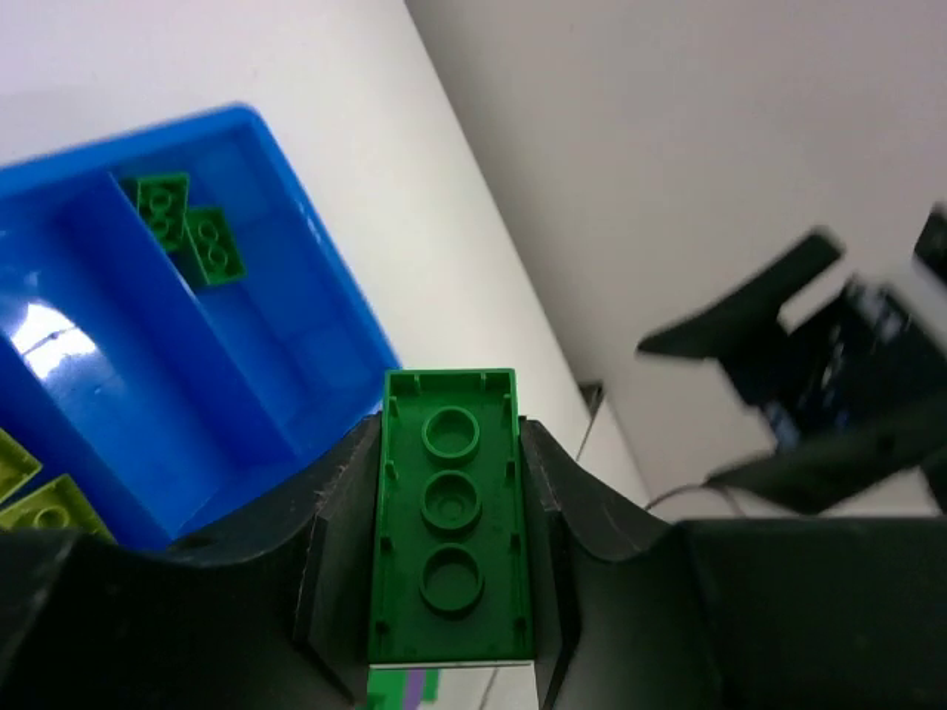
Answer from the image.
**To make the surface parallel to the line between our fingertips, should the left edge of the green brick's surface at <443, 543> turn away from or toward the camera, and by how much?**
Turn it toward the camera by 2 deg.

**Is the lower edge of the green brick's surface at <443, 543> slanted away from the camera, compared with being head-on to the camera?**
No.

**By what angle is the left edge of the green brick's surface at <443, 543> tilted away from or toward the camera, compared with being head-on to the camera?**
Away by 6 deg.

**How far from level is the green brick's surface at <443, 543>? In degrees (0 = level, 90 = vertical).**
59 deg.

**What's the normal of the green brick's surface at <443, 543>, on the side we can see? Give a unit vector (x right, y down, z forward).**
x=-0.05, y=-0.59, z=-0.80

